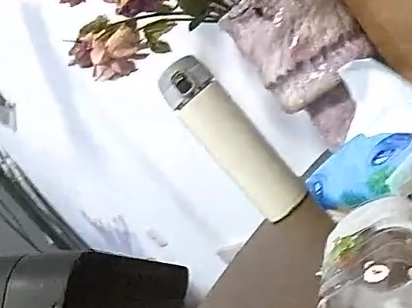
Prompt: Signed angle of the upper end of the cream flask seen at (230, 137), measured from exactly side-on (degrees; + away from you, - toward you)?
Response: -4

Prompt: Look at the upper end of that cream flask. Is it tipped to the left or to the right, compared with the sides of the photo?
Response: left

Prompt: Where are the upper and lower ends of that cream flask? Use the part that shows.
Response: (171, 64) and (291, 210)

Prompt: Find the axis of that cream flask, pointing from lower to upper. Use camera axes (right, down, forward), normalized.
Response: x=-0.66, y=-0.75, z=-0.06

